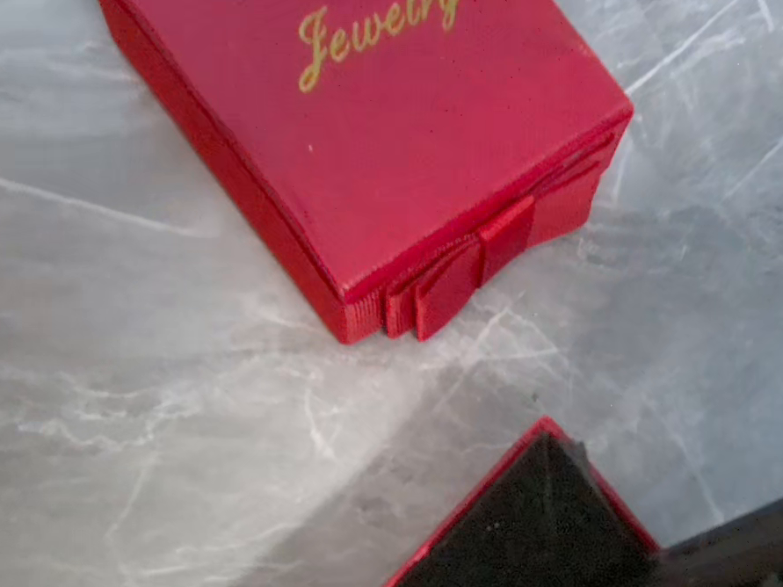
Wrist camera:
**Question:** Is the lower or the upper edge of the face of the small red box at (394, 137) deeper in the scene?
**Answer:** Upper.

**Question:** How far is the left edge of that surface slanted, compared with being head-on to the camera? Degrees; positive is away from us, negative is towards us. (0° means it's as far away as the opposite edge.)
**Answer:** -6

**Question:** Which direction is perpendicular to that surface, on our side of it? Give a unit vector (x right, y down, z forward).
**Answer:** [0.06, -0.47, -0.88]

